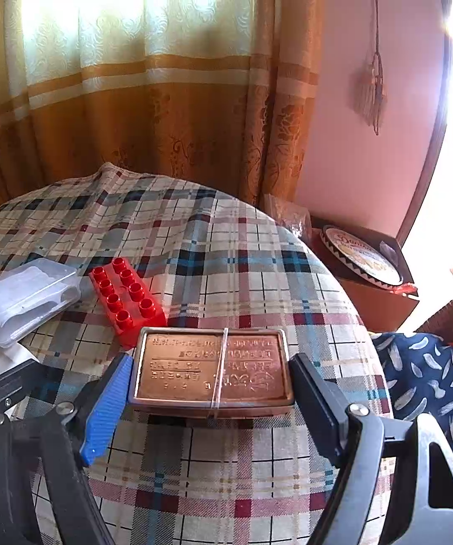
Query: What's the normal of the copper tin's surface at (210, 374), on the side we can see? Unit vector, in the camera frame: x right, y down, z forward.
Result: (0.04, -0.74, -0.67)
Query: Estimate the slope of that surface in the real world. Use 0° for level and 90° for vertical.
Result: 4 deg.
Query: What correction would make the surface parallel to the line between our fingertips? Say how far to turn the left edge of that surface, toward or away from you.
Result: 0 deg.
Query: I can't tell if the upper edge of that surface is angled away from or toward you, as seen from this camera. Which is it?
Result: Away.
